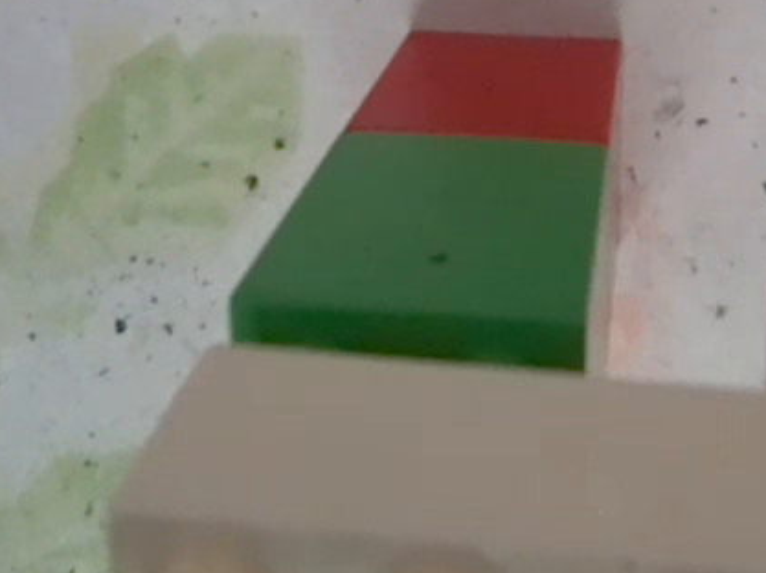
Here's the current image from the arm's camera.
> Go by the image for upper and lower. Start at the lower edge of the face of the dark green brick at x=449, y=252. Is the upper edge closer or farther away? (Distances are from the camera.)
farther away
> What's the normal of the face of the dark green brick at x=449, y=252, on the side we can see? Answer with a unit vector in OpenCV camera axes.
[-0.05, -0.84, -0.54]
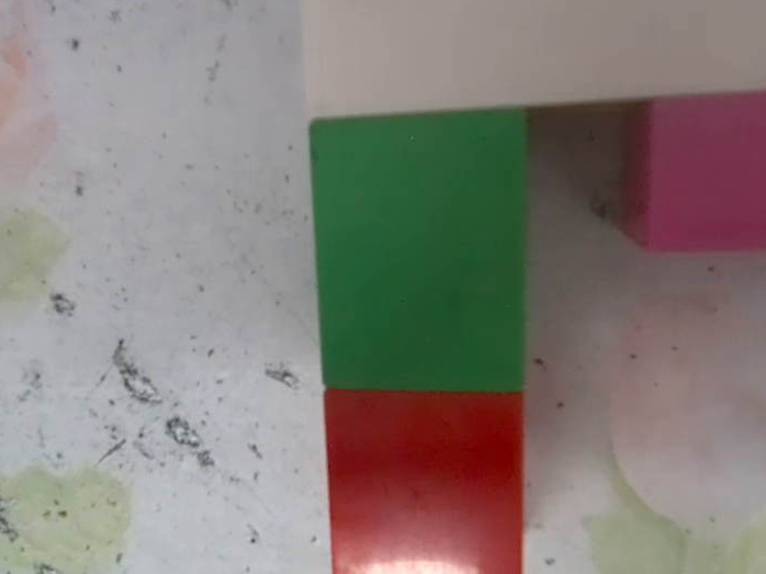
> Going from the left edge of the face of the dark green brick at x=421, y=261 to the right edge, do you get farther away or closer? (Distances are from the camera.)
closer
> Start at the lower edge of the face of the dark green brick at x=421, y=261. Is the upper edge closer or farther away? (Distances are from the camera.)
closer
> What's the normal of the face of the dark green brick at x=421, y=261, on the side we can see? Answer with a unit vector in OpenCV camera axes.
[-0.22, 0.17, -0.96]
